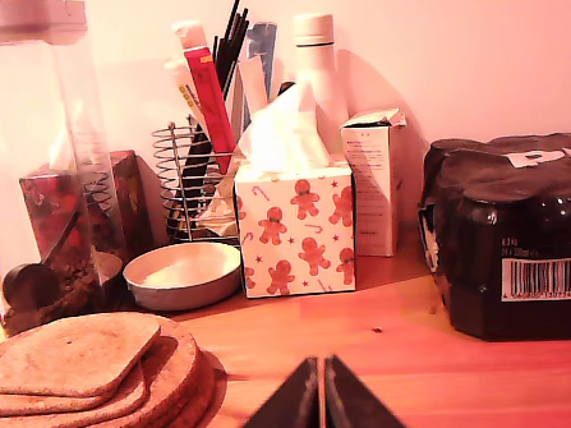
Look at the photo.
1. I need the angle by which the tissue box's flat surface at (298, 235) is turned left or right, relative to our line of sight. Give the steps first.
Normal (right, down, forward): [-0.03, 0.30, -0.95]
Result: 1 degree left
